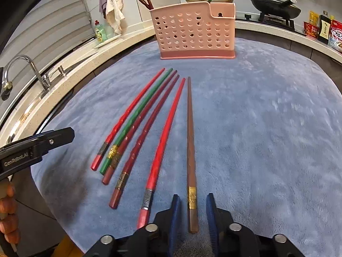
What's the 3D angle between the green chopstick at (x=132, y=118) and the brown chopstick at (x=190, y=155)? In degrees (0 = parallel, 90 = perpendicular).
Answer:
16°
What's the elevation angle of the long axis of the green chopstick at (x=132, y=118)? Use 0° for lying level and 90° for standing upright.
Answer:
1°
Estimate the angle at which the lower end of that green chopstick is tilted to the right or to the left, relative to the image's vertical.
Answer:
34° to the left
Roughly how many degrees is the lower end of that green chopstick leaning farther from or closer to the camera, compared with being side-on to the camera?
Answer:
41° closer to the camera
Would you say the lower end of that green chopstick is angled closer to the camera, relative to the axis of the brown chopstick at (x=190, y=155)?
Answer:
no
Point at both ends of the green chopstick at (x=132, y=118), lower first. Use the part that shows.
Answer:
(x=101, y=173) and (x=172, y=68)
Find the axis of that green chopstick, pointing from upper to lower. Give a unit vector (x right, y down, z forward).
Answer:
(-0.33, 0.72, -0.61)
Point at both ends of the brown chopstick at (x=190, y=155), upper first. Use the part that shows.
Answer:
(x=189, y=76) and (x=193, y=233)
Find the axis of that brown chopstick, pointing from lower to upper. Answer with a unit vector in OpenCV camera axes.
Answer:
(0.06, -0.72, 0.69)
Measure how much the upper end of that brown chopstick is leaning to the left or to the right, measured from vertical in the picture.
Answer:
1° to the left
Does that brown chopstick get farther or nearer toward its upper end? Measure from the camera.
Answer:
farther
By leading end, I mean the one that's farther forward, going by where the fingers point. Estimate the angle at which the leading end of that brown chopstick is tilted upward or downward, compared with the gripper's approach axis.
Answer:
44° upward
